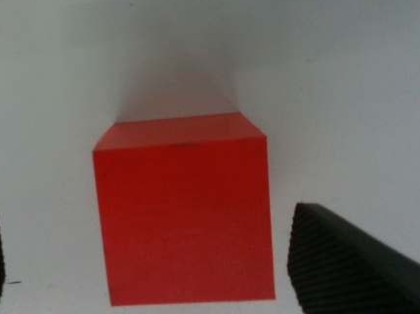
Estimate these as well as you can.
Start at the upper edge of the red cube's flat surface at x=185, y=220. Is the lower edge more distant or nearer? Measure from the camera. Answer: more distant
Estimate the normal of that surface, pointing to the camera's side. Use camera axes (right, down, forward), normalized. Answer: x=0.14, y=0.18, z=-0.97
